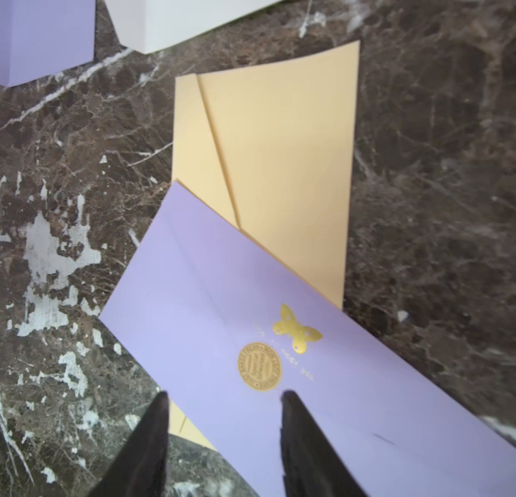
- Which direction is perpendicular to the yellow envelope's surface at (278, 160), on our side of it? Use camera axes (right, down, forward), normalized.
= (-0.25, -0.02, -0.97)
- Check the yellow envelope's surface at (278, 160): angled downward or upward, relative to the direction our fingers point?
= Up
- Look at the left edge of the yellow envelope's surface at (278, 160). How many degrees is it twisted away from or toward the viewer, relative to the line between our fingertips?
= Away by 22°
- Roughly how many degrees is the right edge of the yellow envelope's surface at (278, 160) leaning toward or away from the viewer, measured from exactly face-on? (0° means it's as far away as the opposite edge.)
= Toward by 11°
